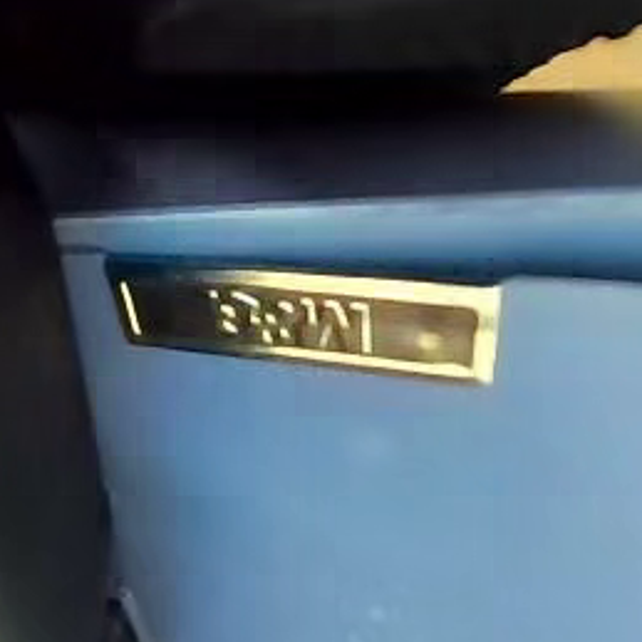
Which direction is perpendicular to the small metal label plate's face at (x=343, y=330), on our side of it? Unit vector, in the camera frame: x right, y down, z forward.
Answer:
(-0.12, 0.52, -0.85)
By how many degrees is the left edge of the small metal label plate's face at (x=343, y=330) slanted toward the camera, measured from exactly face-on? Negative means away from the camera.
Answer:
-6
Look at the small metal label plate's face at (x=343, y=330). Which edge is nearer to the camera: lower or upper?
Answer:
The upper edge.
